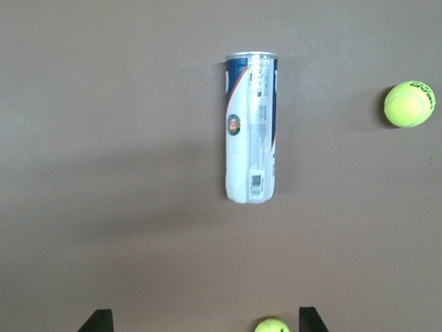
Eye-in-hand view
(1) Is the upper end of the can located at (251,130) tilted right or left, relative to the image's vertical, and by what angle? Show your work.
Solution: Ends: upper (253,52); lower (250,203)
Result: right by 1 deg
